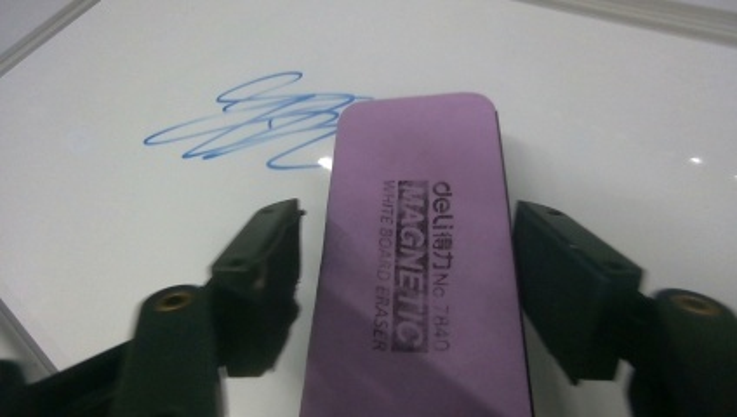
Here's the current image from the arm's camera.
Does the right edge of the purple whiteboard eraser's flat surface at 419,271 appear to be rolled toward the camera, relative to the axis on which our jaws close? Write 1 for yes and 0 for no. 1
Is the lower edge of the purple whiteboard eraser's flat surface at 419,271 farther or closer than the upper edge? closer
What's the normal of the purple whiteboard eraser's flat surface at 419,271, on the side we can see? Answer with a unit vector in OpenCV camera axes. (-0.16, -0.41, -0.90)
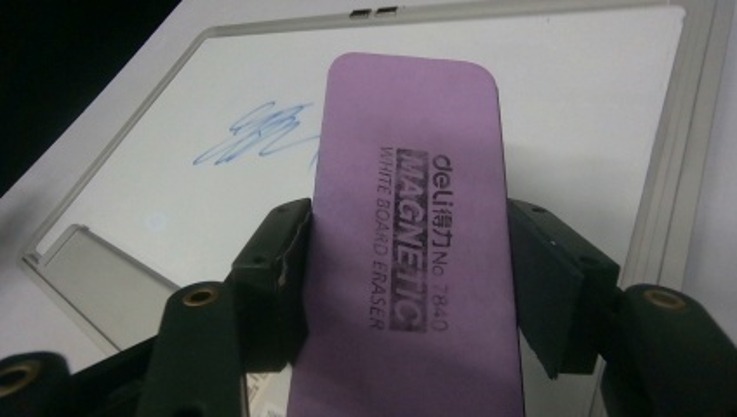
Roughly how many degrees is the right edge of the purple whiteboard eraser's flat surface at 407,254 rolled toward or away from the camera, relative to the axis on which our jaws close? toward by 1 deg
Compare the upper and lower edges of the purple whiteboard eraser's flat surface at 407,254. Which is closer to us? lower
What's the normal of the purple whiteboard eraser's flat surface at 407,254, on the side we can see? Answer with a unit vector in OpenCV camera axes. (0.00, -0.34, -0.94)
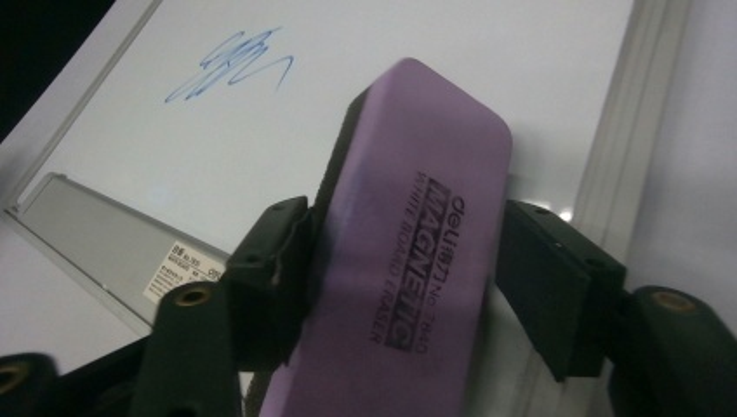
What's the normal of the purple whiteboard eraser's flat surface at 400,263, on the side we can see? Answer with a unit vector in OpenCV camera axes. (0.36, -0.17, -0.92)
